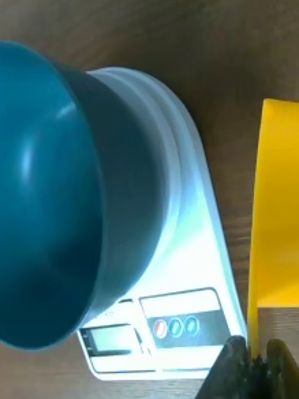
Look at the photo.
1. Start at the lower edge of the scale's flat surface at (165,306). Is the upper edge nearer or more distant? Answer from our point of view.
nearer
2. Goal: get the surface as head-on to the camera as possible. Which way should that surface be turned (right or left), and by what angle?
turn it 42° right
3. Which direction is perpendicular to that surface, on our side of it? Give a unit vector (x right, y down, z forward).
[-0.66, 0.17, -0.73]
